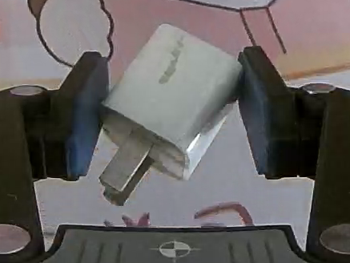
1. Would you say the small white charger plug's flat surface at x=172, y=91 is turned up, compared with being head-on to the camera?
yes
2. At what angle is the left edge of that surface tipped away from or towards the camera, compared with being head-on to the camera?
away from the camera by 1 deg
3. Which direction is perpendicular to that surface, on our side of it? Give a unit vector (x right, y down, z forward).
x=-0.02, y=-0.43, z=-0.90
